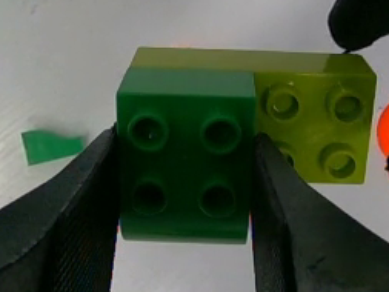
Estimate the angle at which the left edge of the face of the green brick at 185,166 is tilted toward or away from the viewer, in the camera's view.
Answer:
1° away
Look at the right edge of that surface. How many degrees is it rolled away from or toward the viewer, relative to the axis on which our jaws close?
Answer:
2° away
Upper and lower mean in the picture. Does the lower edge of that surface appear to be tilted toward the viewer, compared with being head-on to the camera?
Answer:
No
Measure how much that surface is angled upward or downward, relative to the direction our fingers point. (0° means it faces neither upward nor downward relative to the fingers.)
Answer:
36° up
